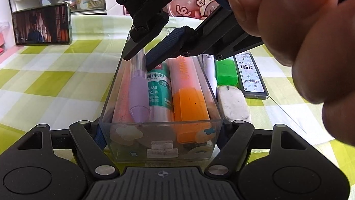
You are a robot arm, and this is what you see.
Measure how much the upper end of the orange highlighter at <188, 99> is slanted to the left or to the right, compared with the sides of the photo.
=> Left by 11°.
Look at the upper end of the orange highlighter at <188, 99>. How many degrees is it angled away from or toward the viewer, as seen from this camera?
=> Away by 54°.
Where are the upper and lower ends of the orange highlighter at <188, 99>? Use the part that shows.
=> <179, 56> and <197, 143>
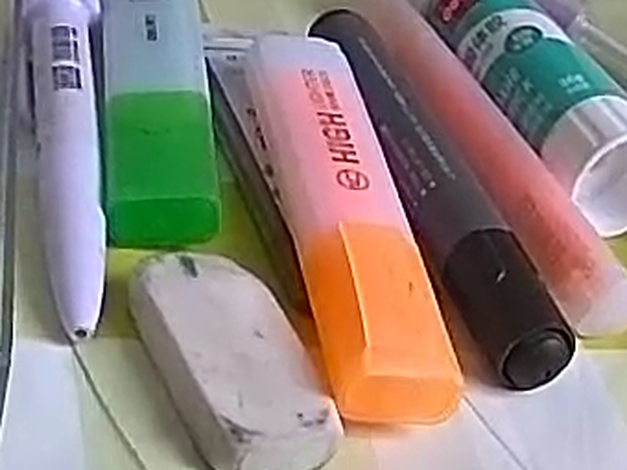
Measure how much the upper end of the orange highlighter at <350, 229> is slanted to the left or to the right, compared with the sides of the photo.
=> Left by 17°.
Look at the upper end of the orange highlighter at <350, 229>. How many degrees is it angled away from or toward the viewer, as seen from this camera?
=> Away by 51°.
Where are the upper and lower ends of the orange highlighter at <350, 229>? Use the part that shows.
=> <285, 28> and <407, 431>
